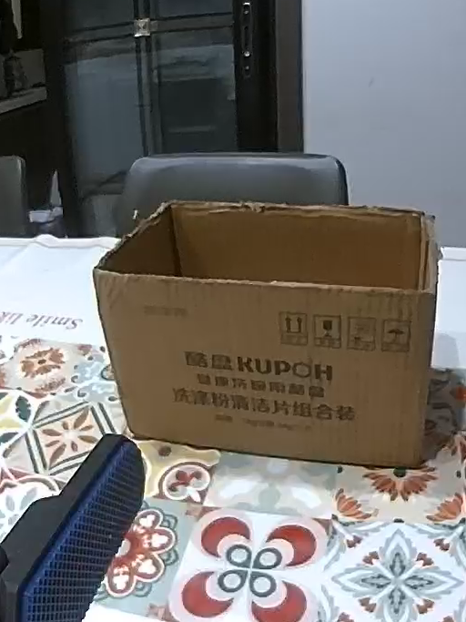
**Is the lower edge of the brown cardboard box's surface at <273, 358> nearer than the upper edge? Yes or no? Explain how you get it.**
Normal (right, down, forward): x=-0.30, y=0.50, z=-0.81
Result: no

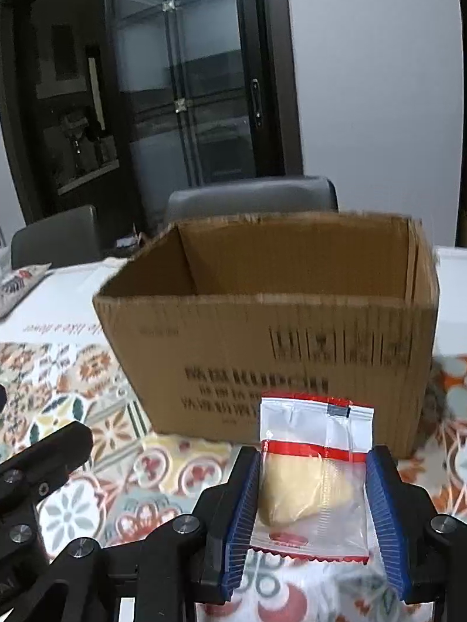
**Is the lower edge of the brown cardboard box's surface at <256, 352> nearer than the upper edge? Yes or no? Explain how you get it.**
Normal (right, down, forward): x=-0.33, y=0.57, z=-0.75
Result: no

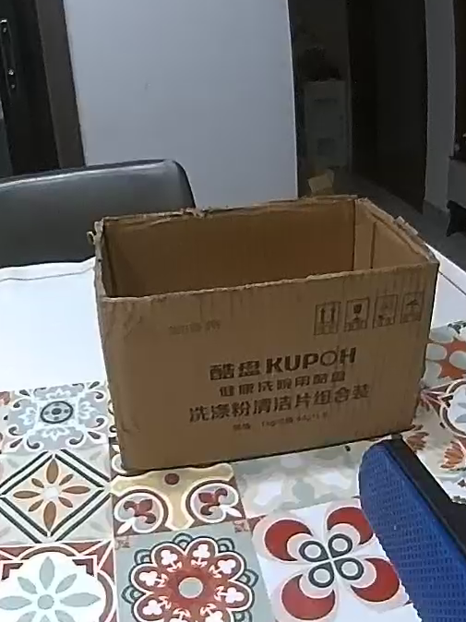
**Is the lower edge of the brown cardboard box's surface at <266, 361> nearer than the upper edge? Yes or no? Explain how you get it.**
Normal (right, down, forward): x=0.19, y=0.50, z=-0.85
Result: no

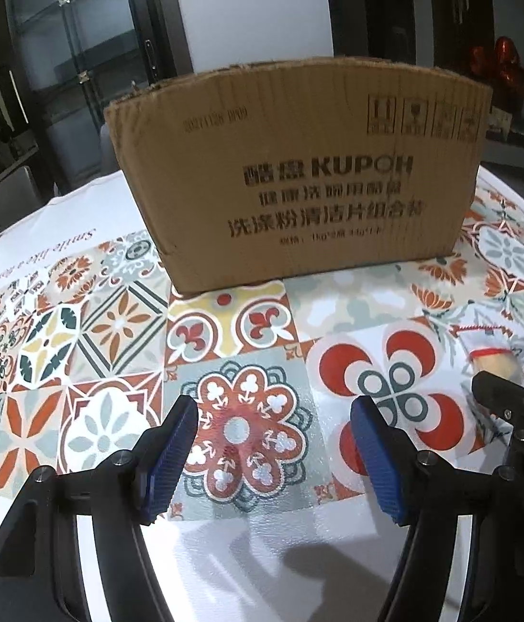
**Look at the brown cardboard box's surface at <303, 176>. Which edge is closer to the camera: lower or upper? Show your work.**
Normal (right, down, forward): x=0.10, y=0.77, z=-0.63
Result: upper

